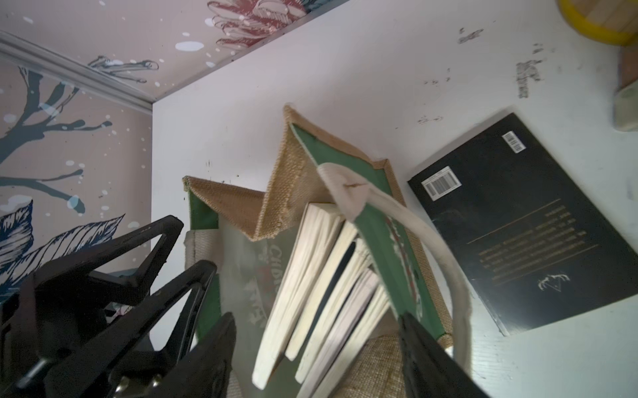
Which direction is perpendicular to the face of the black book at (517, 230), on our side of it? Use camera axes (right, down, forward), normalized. x=-0.44, y=-0.06, z=-0.89
